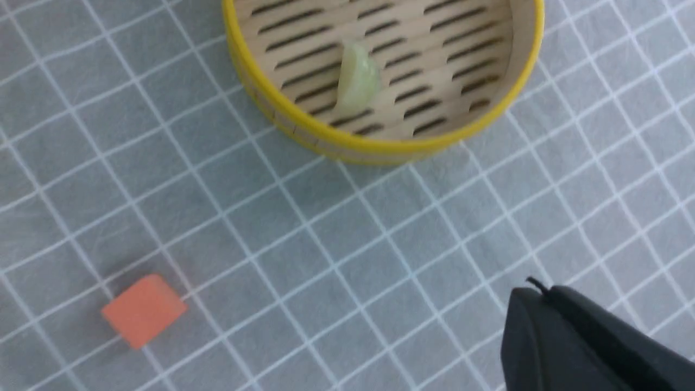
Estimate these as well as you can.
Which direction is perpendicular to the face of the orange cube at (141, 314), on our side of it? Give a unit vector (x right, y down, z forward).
x=0.13, y=-0.05, z=-0.99
